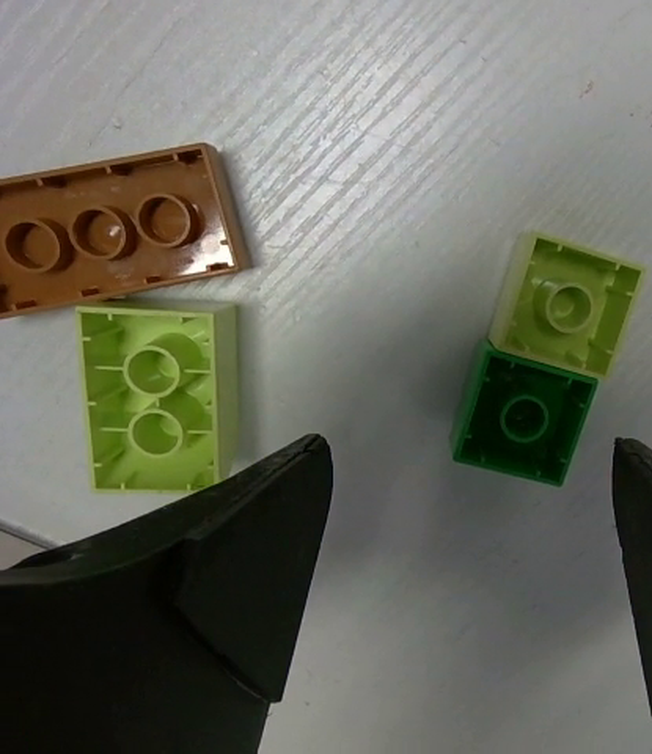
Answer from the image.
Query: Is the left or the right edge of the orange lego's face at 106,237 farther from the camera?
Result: left
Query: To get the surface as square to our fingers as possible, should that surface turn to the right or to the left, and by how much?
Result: turn it left by 11 degrees
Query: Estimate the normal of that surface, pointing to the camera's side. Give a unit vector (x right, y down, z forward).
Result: x=-0.10, y=0.27, z=-0.96
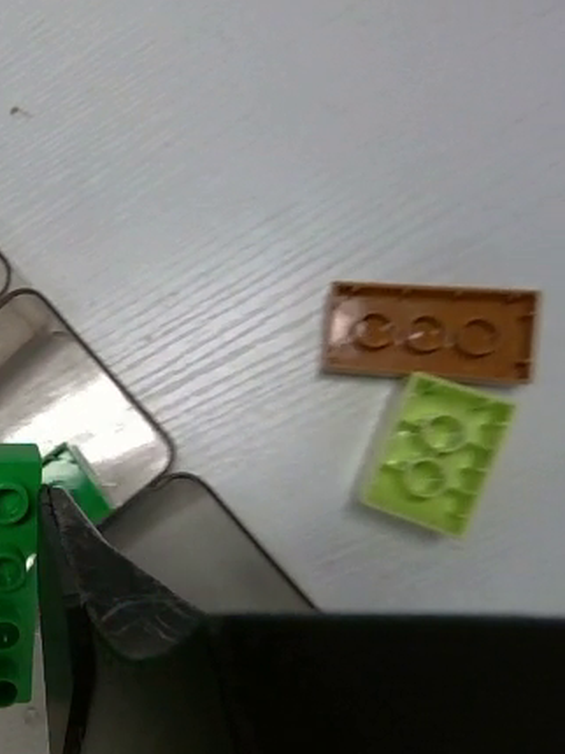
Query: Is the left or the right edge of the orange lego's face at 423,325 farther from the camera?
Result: right
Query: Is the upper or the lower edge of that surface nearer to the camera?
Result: lower
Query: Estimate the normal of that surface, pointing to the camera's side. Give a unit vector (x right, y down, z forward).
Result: x=0.10, y=-0.12, z=-0.99
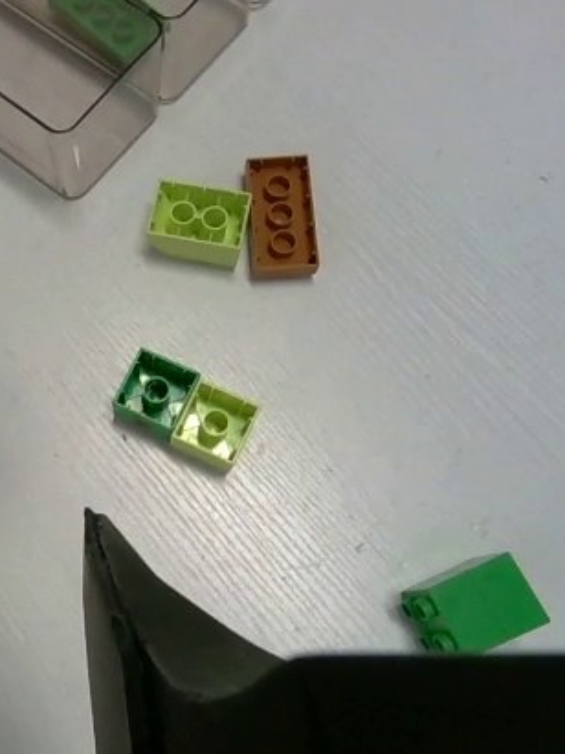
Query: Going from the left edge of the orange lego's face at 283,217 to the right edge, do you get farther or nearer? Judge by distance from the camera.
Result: farther
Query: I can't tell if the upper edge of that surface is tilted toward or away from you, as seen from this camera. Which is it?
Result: away
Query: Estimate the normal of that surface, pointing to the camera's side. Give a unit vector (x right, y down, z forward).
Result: x=0.16, y=-0.31, z=-0.94
